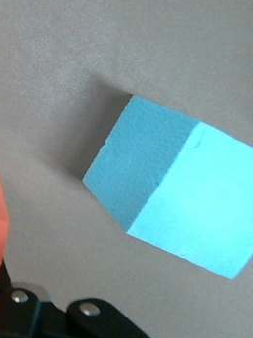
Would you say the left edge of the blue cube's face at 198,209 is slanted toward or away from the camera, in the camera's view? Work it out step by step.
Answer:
Normal (right, down, forward): (0.41, 0.35, -0.84)
Result: toward the camera
